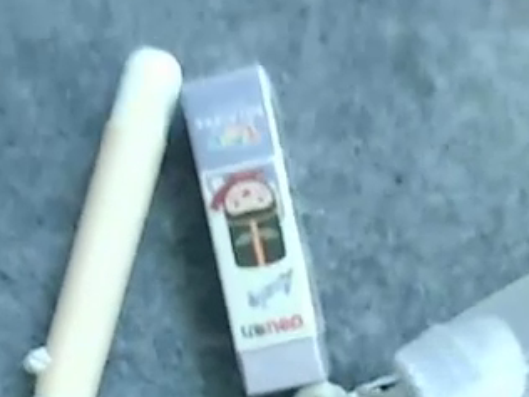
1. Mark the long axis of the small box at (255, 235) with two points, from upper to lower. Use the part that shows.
(223, 72) and (286, 389)
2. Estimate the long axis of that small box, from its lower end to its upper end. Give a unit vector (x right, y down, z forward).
x=-0.19, y=-0.97, z=0.15
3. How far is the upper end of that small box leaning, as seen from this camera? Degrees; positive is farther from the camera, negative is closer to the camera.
6
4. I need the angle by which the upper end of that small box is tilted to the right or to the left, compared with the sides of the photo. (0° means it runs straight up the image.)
11° to the left
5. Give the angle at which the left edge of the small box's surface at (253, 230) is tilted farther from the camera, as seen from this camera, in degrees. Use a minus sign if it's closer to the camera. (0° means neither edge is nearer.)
4
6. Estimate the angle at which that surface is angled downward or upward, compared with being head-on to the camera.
6° upward
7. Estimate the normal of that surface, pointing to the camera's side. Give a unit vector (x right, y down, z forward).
x=-0.05, y=-0.15, z=-0.99
